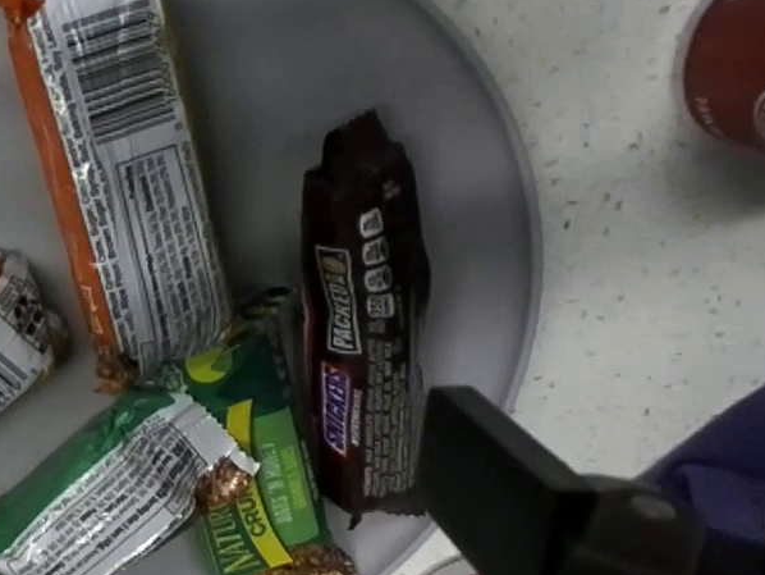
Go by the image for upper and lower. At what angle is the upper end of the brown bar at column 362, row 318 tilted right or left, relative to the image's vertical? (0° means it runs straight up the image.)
left by 1 degree
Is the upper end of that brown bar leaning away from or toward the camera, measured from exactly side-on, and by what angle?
toward by 23 degrees
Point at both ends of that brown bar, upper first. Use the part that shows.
column 358, row 111 and column 367, row 523
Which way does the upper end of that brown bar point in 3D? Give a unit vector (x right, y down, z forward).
[-0.02, -0.94, -0.34]
